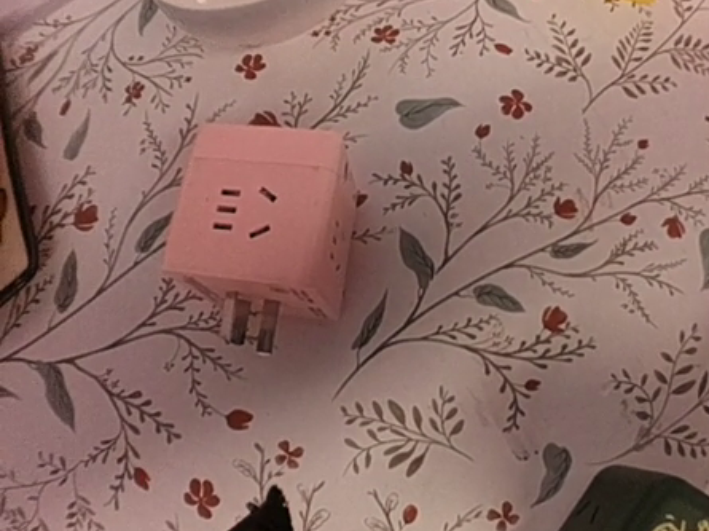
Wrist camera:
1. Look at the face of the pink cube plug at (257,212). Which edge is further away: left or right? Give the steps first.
Normal (right, down, forward): (-0.12, -0.28, -0.95)
Result: Left
